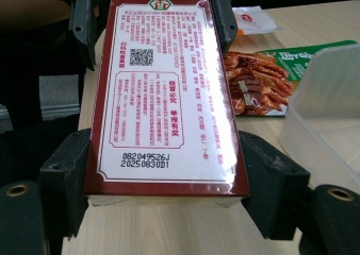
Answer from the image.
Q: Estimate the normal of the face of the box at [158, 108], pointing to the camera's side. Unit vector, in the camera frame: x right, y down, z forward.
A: [0.15, -0.47, -0.87]
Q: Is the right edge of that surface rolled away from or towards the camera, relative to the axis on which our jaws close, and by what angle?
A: 0°
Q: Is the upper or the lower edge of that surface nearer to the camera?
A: Lower
